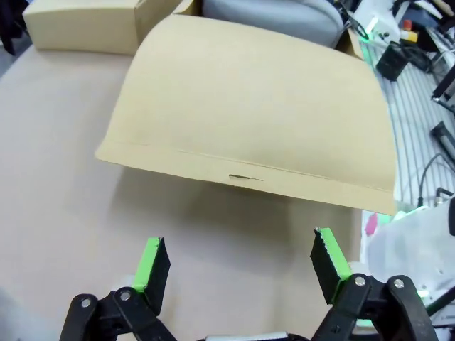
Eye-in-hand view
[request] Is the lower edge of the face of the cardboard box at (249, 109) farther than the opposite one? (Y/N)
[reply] N
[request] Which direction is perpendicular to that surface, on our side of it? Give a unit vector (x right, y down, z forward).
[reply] (0.04, -0.43, -0.90)
